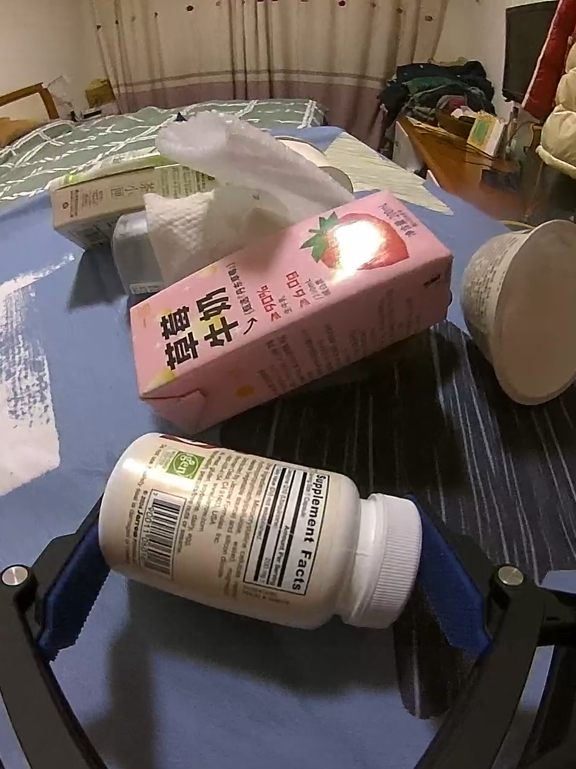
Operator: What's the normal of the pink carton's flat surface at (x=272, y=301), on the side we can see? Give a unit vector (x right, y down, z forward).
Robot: [-0.27, -0.43, -0.86]
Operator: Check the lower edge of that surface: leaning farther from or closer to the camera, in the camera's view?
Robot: closer
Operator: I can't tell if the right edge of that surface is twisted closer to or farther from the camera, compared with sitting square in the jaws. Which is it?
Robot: closer
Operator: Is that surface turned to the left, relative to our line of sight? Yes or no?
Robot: yes
